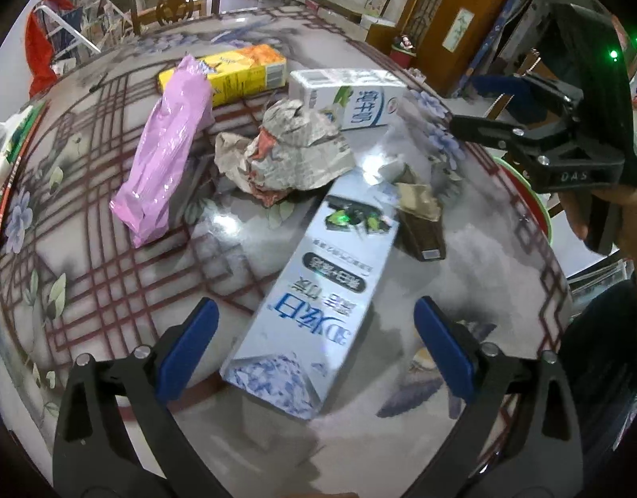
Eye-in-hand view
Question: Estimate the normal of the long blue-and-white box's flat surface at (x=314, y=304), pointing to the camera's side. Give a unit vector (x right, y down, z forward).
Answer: [0.17, -0.35, -0.92]

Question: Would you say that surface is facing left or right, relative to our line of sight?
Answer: Right.

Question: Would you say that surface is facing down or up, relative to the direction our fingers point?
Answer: Up.

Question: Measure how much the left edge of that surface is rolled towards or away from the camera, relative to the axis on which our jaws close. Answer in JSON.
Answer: {"direction": "towards", "degrees": 9}

